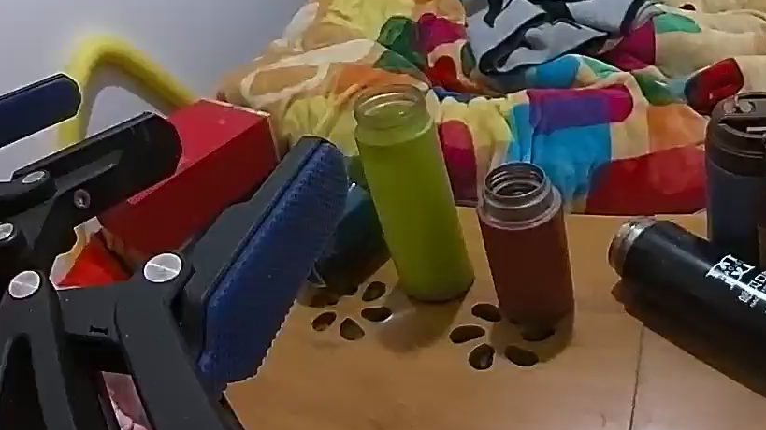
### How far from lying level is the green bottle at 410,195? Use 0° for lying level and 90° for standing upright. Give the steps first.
Ends: upper 382,87; lower 443,301
Axis, lower to upper (right, down, forward): [-0.23, -0.80, -0.55]
Up: [-0.23, -0.77, -0.60]
Result: 87 degrees.

